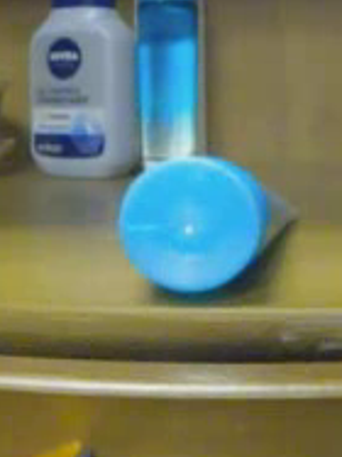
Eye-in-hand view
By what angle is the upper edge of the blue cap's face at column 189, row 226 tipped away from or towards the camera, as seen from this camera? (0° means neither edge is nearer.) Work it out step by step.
Normal (right, down, forward): (-0.09, 0.07, -0.99)
Result: 4 deg towards
